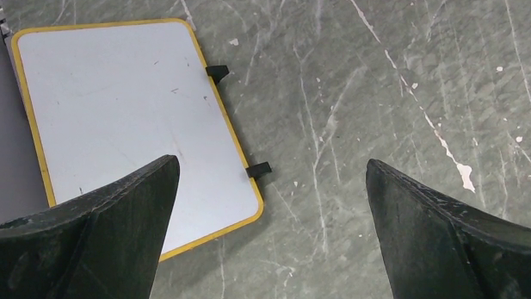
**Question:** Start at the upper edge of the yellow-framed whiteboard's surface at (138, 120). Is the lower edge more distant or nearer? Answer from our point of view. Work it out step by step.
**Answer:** Normal (right, down, forward): x=0.38, y=-0.35, z=-0.86
Result: nearer

